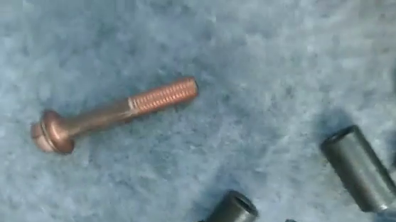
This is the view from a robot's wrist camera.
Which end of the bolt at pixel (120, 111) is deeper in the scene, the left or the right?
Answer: the left end
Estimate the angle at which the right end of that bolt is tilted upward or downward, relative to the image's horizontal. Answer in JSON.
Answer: {"direction": "up", "degrees": 19}
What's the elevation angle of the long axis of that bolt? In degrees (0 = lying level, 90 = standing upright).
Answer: 3 degrees
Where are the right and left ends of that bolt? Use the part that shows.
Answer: (197, 85) and (34, 141)
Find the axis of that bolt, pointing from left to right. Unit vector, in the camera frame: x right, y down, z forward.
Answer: [0.94, -0.32, -0.15]
